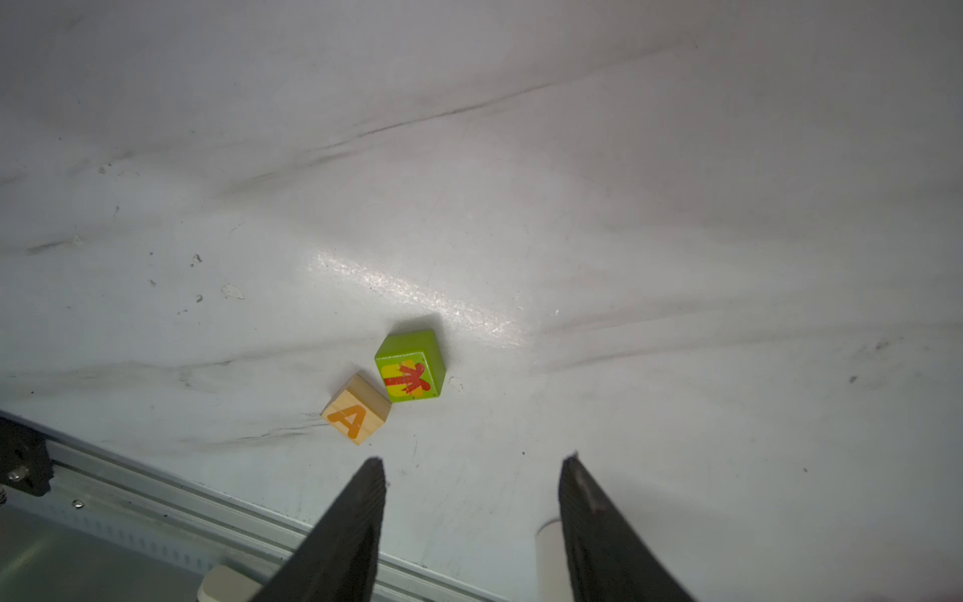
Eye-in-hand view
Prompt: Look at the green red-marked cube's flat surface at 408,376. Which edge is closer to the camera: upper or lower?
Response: The upper edge.

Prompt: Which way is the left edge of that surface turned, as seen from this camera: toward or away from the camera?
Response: Away from the camera.

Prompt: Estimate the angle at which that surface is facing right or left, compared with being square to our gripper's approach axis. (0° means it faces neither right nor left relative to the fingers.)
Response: Left by 8°.

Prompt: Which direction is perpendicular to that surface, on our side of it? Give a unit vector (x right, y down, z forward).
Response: (-0.09, 0.42, -0.90)

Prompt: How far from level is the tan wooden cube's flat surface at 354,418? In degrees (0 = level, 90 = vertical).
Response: 1°.

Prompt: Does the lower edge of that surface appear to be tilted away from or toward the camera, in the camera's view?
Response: Away from the camera.

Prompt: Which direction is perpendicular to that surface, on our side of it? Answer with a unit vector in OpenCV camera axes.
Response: (-0.09, 0.42, -0.90)

